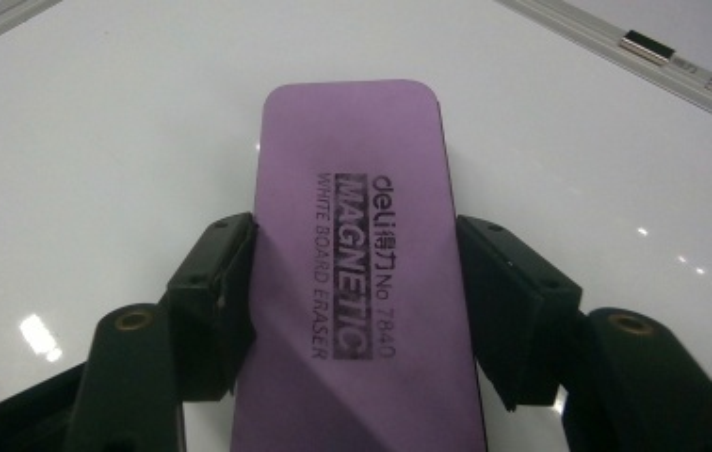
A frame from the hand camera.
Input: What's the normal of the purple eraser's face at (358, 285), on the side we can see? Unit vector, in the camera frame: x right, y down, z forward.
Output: x=0.02, y=-0.38, z=-0.93
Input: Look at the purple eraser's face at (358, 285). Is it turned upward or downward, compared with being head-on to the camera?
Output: Up
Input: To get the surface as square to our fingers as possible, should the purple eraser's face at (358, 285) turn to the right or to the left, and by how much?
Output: Turn it 7 degrees right
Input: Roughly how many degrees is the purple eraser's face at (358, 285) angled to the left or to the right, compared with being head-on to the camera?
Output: 2 degrees right
